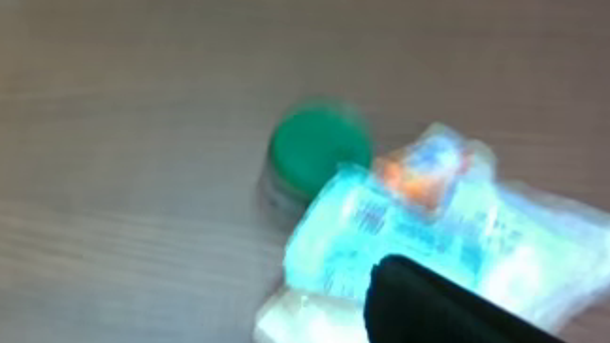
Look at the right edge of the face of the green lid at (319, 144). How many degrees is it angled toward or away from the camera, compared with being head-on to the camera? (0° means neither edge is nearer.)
Away by 7°

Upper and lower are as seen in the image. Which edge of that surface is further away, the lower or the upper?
Upper

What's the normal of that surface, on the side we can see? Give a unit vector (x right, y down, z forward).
(0.10, -0.31, -0.94)

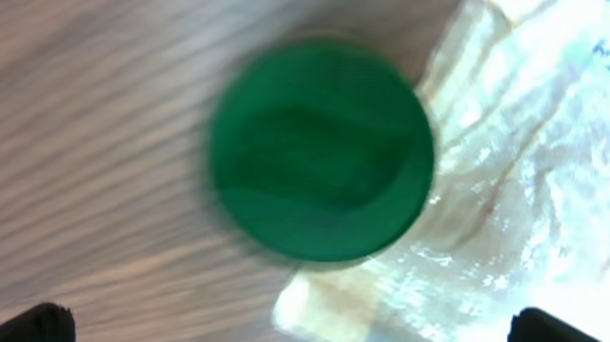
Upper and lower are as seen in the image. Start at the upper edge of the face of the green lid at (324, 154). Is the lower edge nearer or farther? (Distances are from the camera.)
Farther

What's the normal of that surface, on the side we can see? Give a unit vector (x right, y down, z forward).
(-0.04, 0.32, -0.95)

